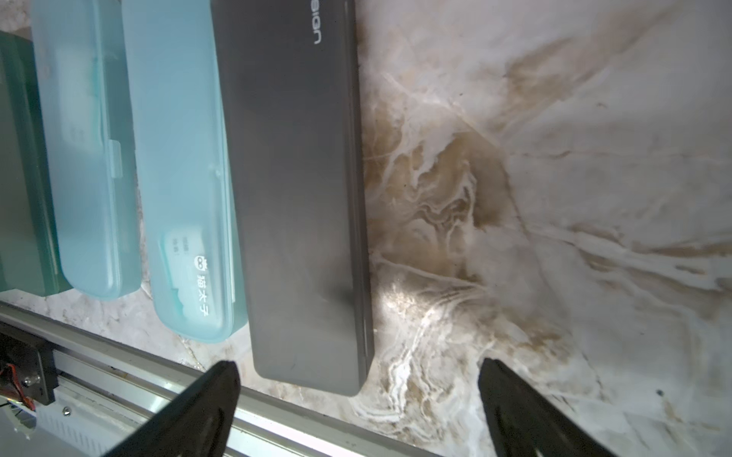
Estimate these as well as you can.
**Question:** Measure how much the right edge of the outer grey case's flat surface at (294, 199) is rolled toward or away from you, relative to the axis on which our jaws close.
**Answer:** 18° toward

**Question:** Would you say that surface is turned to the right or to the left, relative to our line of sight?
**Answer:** left

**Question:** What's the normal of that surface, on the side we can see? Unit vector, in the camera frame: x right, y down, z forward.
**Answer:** x=-0.30, y=0.16, z=-0.94

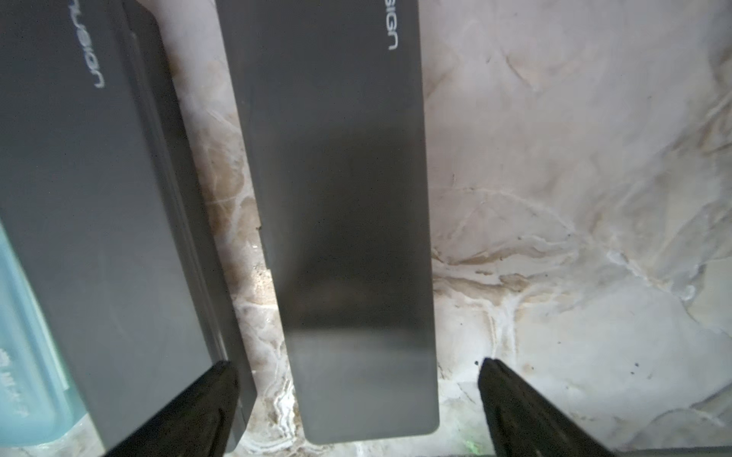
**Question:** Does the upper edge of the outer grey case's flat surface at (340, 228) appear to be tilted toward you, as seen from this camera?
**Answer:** yes

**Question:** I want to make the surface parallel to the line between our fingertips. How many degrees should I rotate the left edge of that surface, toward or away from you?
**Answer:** turn it 1° away from me

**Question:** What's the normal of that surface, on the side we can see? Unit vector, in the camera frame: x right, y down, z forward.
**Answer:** x=0.02, y=0.25, z=-0.97

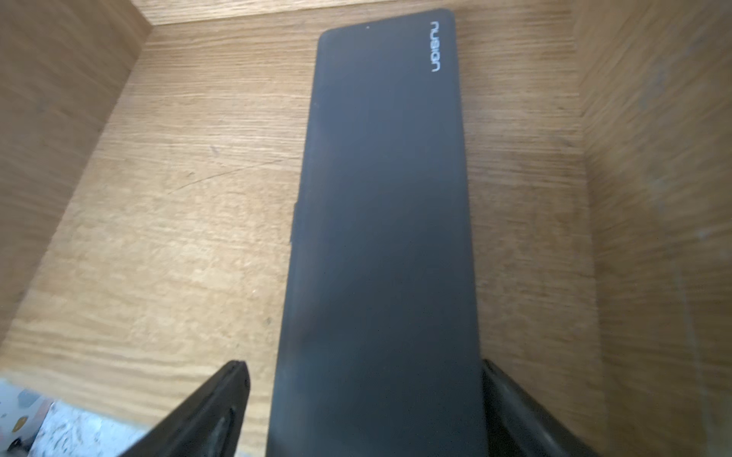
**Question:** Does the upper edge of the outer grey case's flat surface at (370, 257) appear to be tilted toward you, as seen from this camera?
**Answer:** no

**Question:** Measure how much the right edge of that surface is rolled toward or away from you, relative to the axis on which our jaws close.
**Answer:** 11° toward

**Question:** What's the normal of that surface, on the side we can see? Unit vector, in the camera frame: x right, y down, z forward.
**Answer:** x=-0.18, y=-0.32, z=-0.93

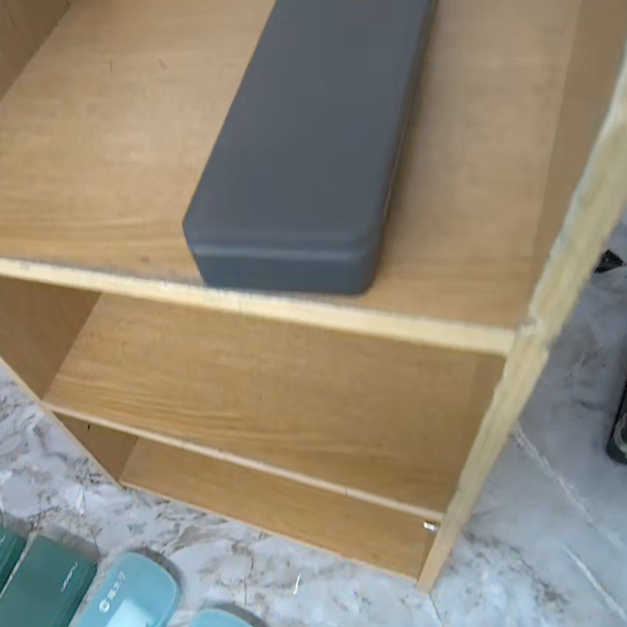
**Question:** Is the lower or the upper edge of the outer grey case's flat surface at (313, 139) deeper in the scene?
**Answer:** upper

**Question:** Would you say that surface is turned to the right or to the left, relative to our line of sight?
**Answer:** left

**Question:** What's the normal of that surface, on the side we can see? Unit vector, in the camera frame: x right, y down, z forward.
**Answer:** x=-0.09, y=-0.64, z=-0.76

